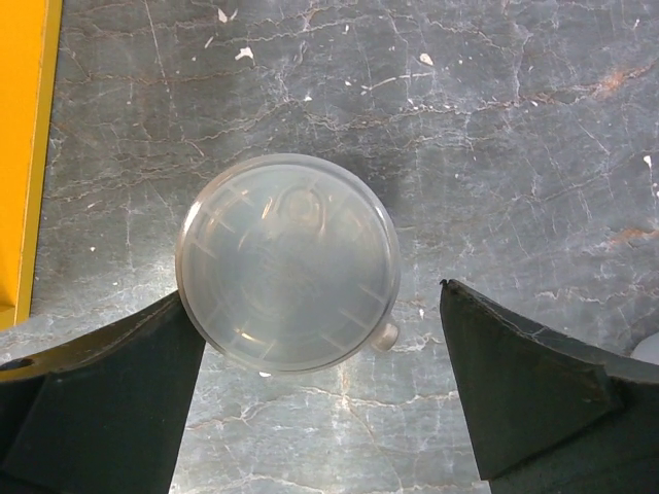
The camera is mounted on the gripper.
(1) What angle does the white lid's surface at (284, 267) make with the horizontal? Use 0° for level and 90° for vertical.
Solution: 0°
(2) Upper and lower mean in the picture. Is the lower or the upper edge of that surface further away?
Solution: Lower
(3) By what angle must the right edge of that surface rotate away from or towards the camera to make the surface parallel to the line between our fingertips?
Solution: Turn it towards the camera by 2°
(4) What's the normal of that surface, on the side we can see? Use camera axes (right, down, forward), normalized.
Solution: x=0.04, y=0.12, z=-0.99
